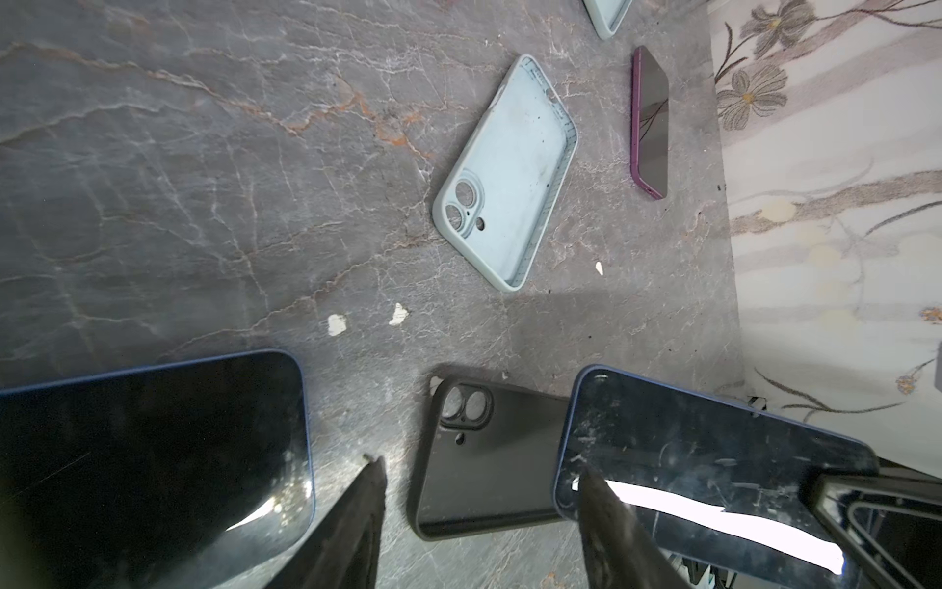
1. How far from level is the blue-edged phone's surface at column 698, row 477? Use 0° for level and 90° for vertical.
40 deg
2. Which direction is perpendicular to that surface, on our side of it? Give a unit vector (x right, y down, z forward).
x=-0.03, y=-0.02, z=-1.00
